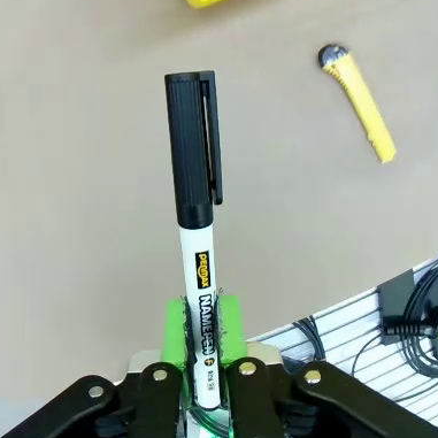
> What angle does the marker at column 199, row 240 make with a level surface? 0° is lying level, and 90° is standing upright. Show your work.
Ends: lower column 208, row 408; upper column 187, row 72
Axis, upper to lower (right, down, forward): x=0.04, y=0.94, z=0.34
Up: x=-0.01, y=0.11, z=-0.99
Result: 14 degrees
